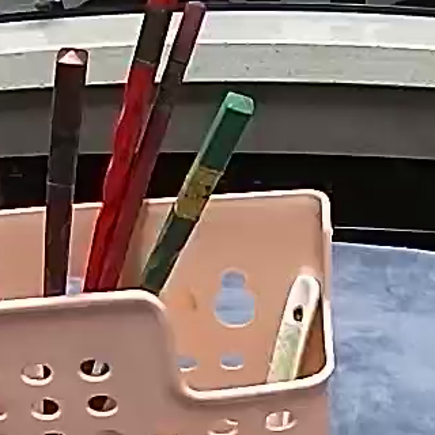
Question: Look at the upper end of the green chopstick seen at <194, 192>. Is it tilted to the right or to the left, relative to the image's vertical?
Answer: right

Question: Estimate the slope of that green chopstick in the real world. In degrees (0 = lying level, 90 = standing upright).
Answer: 61°

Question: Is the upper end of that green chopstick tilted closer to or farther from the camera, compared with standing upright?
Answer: closer

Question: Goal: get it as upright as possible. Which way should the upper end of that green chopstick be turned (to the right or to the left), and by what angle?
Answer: turn it left by 25°

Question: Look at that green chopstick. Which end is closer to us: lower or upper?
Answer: upper

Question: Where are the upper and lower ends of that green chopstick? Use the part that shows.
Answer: <244, 95> and <147, 291>

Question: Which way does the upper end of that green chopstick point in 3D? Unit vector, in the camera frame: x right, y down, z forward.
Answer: [0.36, -0.69, -0.63]

